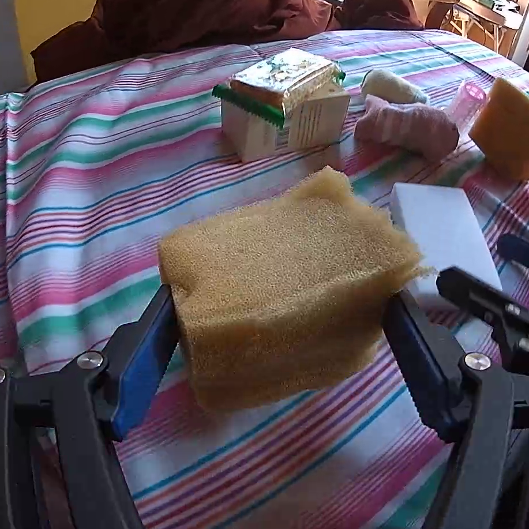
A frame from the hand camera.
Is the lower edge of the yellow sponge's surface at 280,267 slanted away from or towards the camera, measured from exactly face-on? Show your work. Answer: Normal (right, down, forward): x=-0.10, y=-0.65, z=-0.75
Result: towards the camera
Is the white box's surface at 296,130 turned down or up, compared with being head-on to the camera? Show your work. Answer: Normal (right, down, forward): x=0.43, y=0.73, z=-0.52
Result: down
